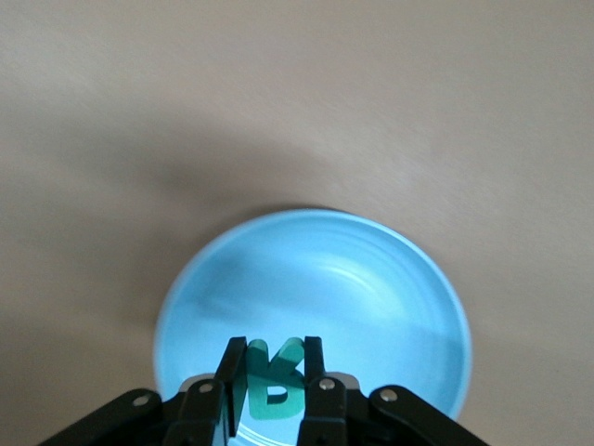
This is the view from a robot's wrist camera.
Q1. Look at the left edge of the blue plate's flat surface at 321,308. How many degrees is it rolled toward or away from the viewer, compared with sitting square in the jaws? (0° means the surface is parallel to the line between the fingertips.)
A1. 0 degrees

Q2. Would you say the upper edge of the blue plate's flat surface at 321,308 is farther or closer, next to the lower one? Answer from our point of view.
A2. closer

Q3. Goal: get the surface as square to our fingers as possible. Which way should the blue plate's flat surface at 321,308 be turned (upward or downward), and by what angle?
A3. turn it up by 2 degrees

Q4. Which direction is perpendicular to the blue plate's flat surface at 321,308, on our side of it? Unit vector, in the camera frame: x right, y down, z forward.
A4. x=0.00, y=0.14, z=-0.99

